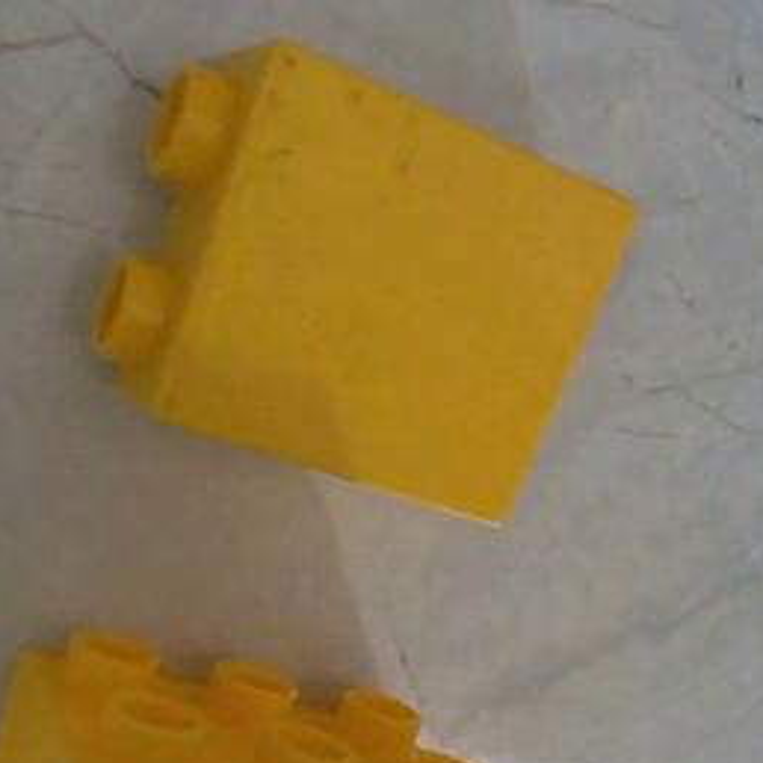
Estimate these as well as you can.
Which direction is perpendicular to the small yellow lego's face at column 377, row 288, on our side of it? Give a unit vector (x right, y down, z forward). [0.40, 0.17, -0.90]
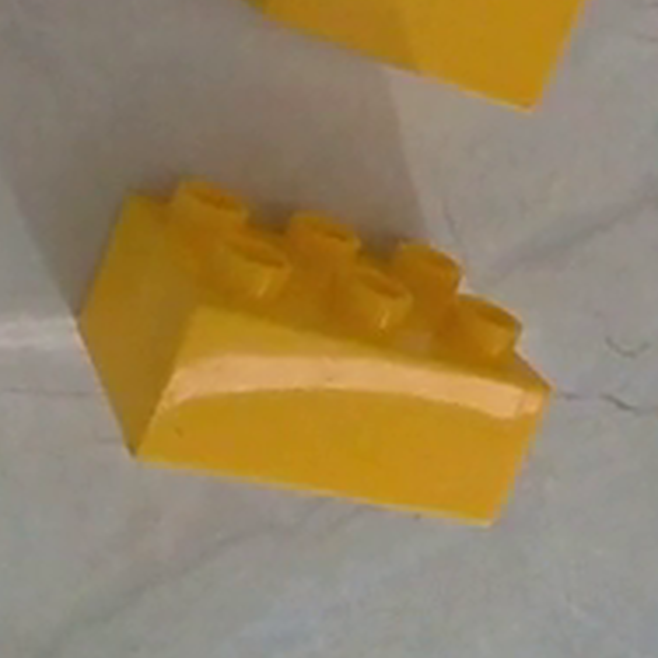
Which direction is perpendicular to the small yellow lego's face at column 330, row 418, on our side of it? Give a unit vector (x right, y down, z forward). [0.32, 0.49, -0.81]
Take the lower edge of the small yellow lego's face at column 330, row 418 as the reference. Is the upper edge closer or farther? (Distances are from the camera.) closer
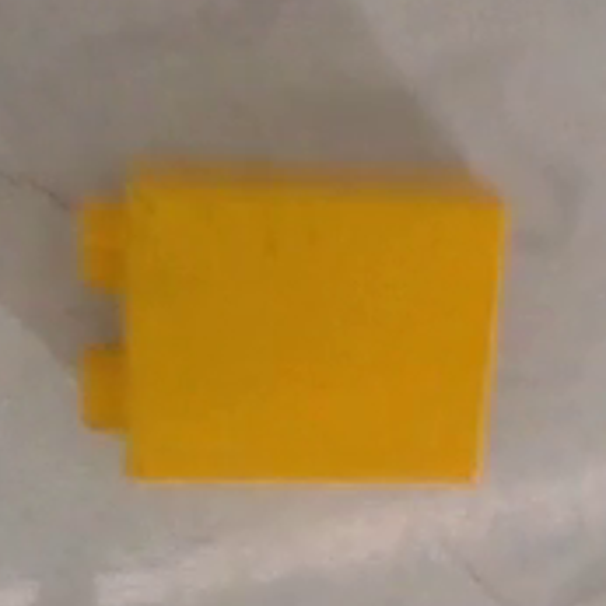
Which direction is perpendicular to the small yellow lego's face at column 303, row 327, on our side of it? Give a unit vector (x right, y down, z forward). [0.10, 0.29, -0.95]
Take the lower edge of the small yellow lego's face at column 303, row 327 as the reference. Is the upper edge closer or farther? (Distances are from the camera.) closer
